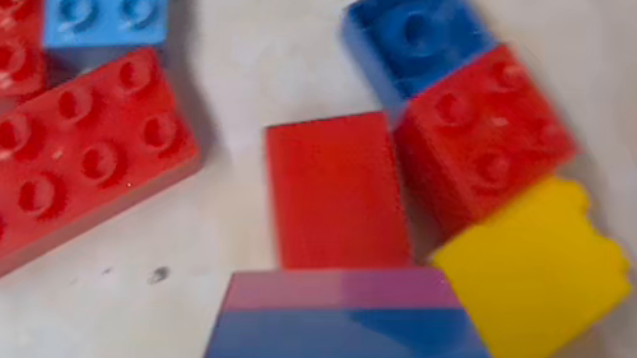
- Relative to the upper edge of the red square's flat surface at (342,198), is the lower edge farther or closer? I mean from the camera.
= closer
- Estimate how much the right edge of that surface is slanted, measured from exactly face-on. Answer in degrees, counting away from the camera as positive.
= 5
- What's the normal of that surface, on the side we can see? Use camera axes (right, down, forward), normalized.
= [0.06, -0.21, -0.98]
